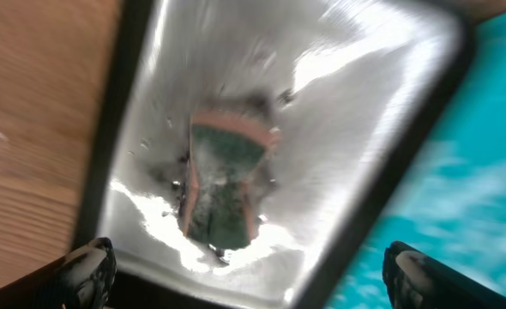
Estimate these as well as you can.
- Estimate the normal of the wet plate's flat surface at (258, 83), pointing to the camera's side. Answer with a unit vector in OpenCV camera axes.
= (-0.03, 0.33, -0.94)
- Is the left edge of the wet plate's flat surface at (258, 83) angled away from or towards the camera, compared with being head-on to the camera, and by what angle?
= Away by 1 degree.
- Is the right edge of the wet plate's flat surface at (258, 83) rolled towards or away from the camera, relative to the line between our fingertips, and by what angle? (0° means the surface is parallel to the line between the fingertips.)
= Towards by 2 degrees.
